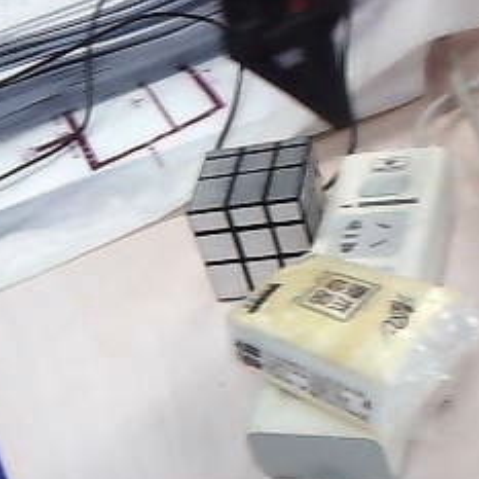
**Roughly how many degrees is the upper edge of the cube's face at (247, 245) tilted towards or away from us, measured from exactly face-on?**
towards us by 38°

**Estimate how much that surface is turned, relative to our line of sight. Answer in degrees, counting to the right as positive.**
-12

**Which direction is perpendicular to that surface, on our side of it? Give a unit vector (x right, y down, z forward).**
x=-0.17, y=0.60, z=-0.78

